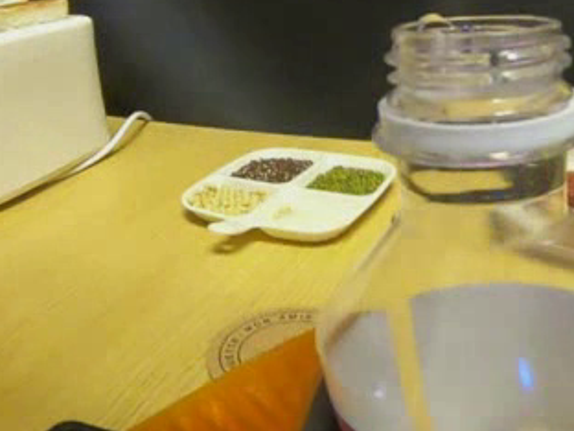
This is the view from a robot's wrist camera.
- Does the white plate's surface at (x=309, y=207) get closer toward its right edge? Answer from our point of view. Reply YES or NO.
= YES
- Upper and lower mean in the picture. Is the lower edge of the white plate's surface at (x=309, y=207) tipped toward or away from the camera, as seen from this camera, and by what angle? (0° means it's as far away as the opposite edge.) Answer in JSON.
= {"direction": "toward", "degrees": 64}
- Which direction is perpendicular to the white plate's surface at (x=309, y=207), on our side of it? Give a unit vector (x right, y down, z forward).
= (-0.12, -0.88, -0.45)
